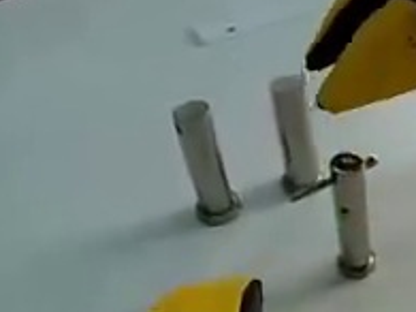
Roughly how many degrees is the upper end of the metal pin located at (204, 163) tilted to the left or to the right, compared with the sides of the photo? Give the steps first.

Ends: upper (188, 101); lower (222, 224)
Result: 15 deg to the left

